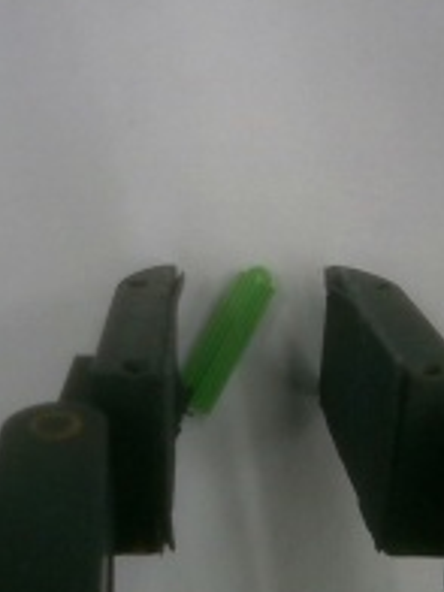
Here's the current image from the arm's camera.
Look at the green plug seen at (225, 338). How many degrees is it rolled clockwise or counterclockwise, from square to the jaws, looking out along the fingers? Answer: 29° clockwise
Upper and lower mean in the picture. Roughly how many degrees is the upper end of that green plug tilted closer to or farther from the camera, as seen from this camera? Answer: 5° closer to the camera
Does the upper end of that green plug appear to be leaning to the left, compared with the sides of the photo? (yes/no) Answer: no
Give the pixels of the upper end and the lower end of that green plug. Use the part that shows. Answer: (263, 268) and (187, 409)
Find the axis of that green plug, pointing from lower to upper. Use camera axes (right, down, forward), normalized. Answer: (0.47, -0.88, -0.03)
